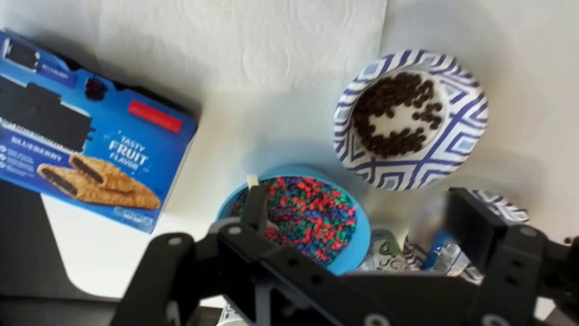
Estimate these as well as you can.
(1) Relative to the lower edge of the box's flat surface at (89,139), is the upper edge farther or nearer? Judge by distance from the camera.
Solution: nearer
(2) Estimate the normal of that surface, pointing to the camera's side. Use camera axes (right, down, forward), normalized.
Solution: (-0.02, 0.50, -0.86)
